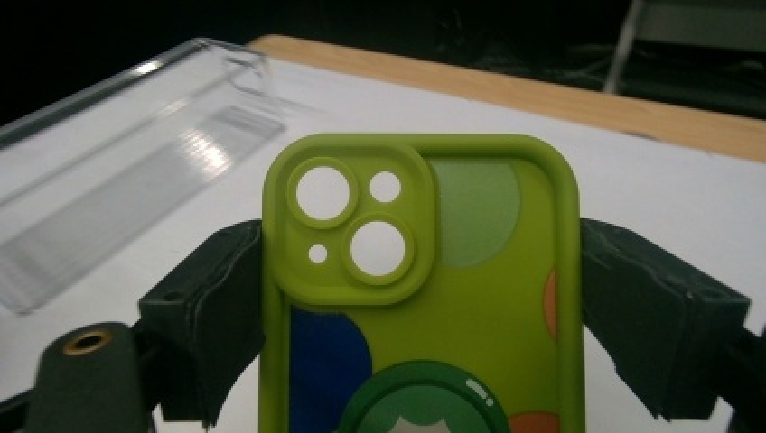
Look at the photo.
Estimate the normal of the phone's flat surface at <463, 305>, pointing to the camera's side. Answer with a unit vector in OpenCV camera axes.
(-0.06, -0.07, -1.00)
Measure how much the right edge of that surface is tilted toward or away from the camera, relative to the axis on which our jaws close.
4° toward.
